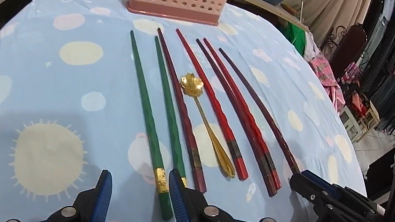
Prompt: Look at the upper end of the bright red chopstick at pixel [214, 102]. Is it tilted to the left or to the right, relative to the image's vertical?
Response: Left

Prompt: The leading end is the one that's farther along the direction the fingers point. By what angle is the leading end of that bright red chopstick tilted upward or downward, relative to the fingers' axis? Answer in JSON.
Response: {"direction": "up", "degrees": 41}

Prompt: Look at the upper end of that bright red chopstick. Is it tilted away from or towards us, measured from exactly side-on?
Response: Away

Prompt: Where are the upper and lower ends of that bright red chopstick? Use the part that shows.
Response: [176, 28] and [244, 179]

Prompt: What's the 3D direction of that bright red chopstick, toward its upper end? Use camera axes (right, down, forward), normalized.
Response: [-0.30, -0.80, 0.53]

